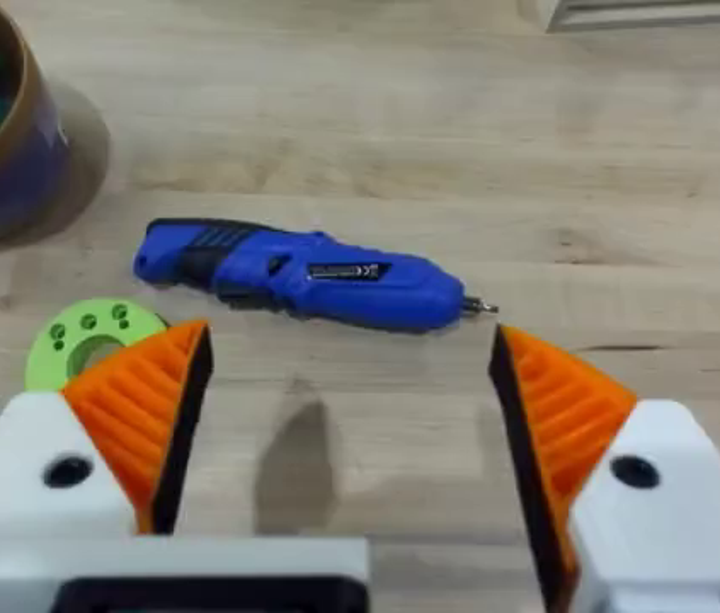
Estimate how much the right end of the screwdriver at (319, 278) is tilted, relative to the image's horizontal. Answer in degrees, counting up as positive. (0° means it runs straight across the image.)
-11
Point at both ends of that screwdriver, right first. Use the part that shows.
(497, 314) and (137, 242)
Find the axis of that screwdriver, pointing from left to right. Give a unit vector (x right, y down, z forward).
x=0.98, y=0.20, z=0.01
